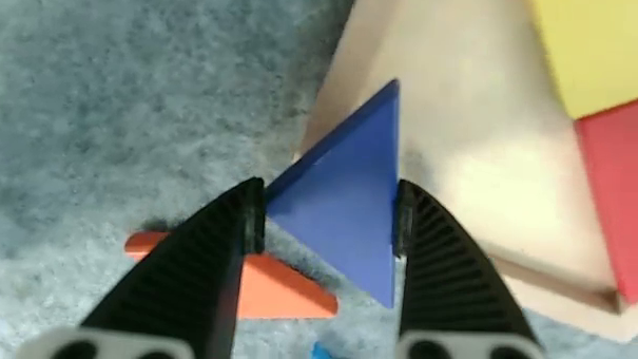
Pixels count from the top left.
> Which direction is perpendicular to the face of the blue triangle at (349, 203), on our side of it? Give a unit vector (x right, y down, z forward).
[-0.09, 0.54, -0.84]
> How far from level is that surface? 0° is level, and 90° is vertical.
2°.
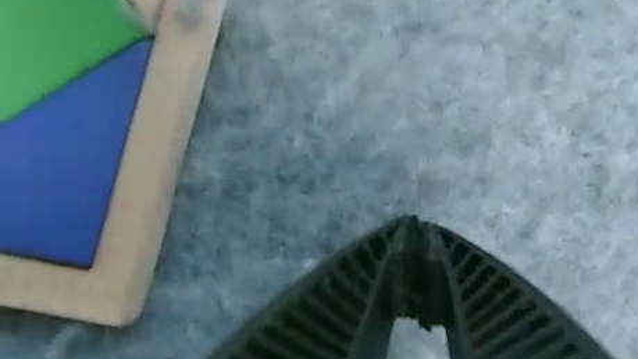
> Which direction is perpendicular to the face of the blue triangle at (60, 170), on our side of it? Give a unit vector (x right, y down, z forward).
[-0.16, -0.05, -0.99]
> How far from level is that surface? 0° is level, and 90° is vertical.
1°.
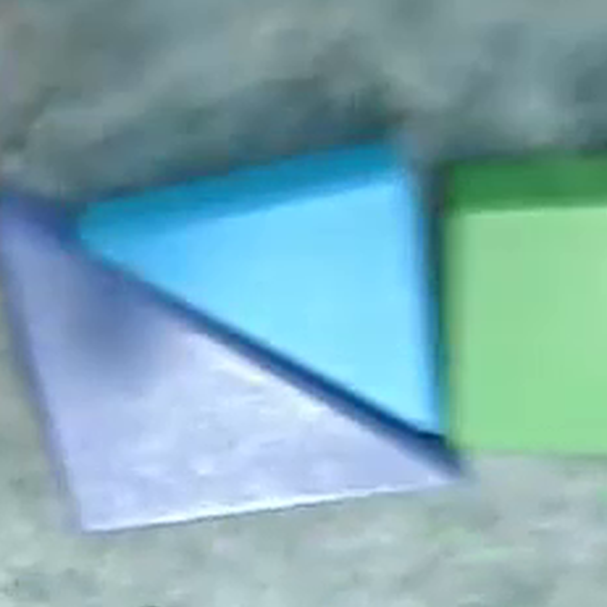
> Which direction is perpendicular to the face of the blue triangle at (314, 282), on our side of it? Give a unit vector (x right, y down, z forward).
[0.12, 0.48, -0.87]
